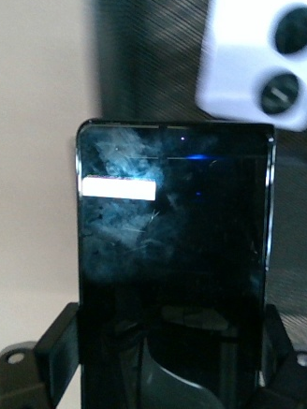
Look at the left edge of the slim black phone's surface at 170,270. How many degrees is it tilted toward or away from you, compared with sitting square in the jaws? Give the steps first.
Normal (right, down, forward): x=-0.20, y=0.18, z=-0.96
Line between the fingertips: x=0.99, y=-0.01, z=-0.11
Result: 5° away
